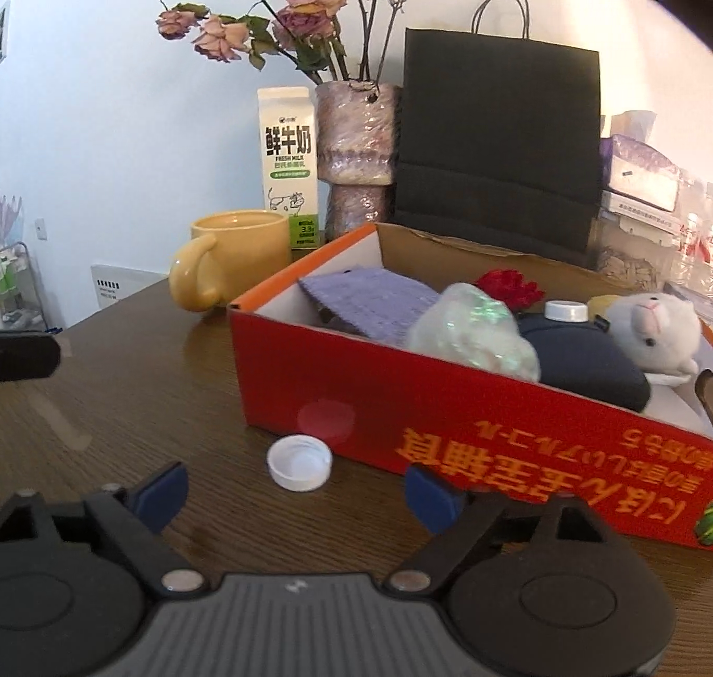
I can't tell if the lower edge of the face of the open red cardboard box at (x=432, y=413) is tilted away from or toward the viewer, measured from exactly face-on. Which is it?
Away from the viewer.
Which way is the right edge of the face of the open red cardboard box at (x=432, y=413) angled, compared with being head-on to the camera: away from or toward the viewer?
Toward the viewer.
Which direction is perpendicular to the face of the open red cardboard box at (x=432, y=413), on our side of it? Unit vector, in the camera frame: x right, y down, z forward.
(-0.34, 0.47, -0.81)
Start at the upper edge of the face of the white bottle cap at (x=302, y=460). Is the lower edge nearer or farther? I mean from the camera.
Nearer.
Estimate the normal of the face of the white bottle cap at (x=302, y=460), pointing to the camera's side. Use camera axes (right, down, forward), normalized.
(0.05, -0.79, -0.61)
